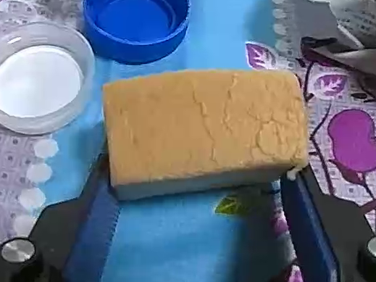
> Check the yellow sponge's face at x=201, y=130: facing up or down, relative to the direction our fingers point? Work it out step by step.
Normal (right, down, forward): x=-0.03, y=-0.21, z=-0.98
Fingers: x=0.02, y=-0.44, z=0.90
Result: up
